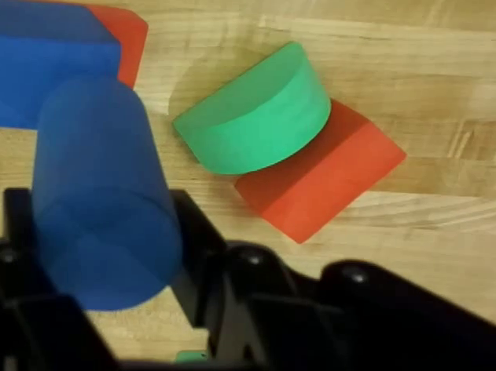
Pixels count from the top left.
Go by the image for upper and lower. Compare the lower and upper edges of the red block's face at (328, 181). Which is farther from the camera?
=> Lower.
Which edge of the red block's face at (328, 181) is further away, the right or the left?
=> Right.
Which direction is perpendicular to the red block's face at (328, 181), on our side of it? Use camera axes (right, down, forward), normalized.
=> x=0.36, y=0.45, z=-0.82
